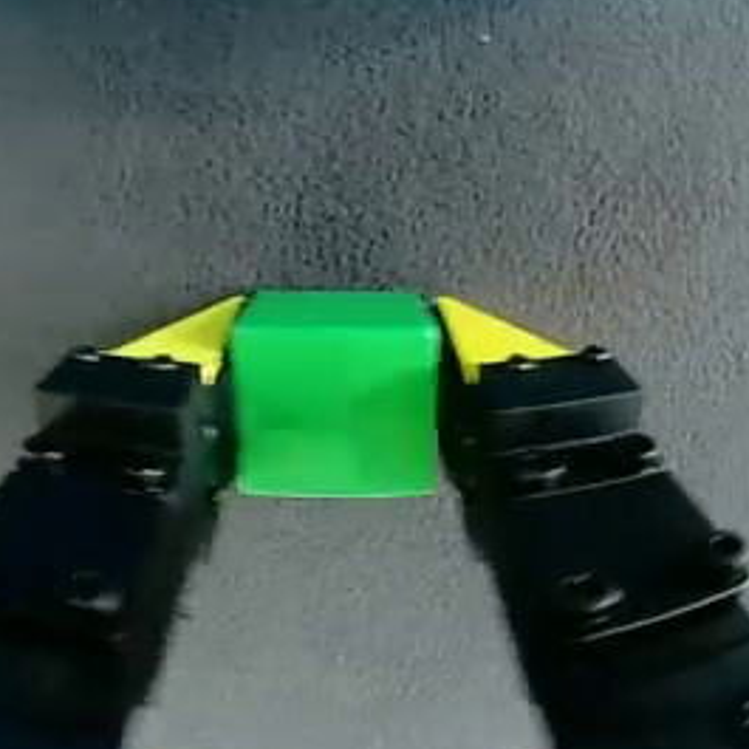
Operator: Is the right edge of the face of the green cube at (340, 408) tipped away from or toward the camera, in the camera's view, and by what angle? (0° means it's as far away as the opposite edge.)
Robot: 1° away from the camera
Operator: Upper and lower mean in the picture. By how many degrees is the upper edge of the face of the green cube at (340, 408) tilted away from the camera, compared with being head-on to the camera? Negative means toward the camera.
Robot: -26
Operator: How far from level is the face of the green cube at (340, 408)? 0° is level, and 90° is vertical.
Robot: 5°
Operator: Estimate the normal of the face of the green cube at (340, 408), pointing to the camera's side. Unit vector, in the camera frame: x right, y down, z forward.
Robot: [0.06, 0.39, -0.92]
